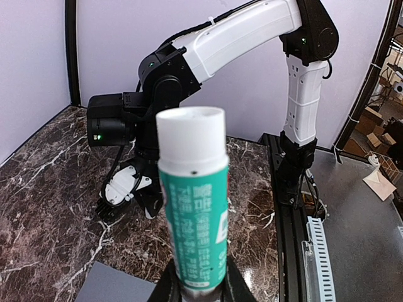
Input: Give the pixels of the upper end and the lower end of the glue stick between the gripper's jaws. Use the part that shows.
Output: (188, 107) and (203, 300)
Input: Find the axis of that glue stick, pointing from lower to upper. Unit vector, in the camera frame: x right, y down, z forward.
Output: [-0.06, -0.94, -0.33]
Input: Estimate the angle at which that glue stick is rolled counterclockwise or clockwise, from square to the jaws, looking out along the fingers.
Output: 2 deg counterclockwise.
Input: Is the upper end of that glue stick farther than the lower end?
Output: No.
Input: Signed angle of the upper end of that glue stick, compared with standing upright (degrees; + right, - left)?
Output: -16
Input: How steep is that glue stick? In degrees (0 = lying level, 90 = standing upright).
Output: 68 deg.
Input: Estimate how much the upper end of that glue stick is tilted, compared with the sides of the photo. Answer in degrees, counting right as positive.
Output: -5
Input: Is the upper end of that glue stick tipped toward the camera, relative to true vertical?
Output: No.
